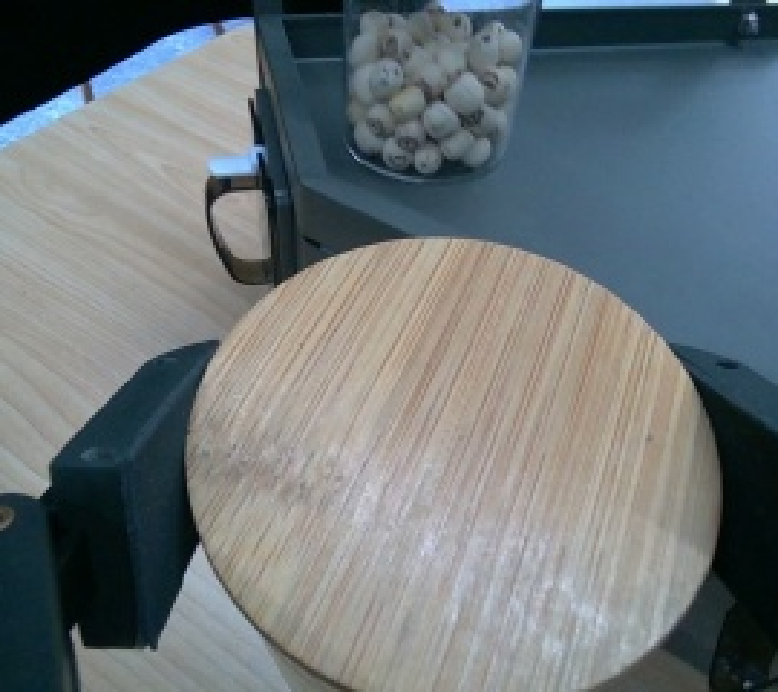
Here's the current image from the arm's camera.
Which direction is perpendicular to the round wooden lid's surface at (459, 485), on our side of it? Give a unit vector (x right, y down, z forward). x=0.03, y=-0.58, z=-0.81
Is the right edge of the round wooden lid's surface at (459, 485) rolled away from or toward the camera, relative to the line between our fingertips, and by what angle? 1° away
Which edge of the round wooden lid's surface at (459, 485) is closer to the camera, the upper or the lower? Lower
